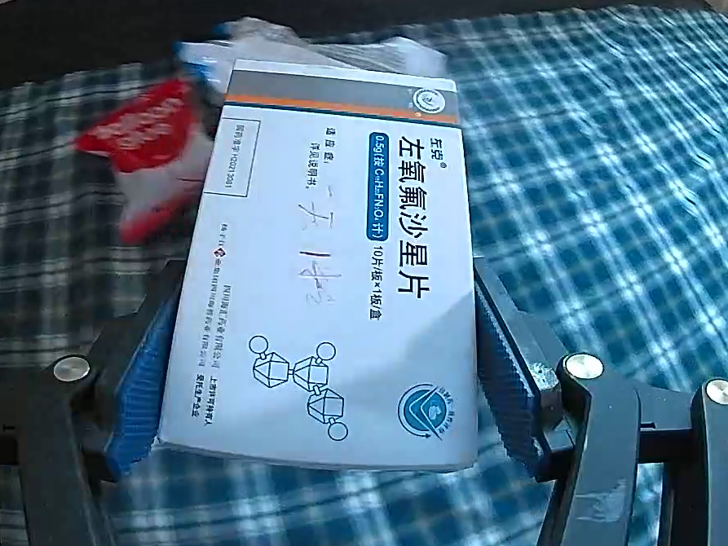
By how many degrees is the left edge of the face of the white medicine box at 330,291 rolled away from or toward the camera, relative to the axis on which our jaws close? 4 degrees toward the camera.
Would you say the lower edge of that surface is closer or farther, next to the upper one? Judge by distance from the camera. Closer.
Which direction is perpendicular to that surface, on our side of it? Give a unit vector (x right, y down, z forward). [0.14, -0.34, -0.93]
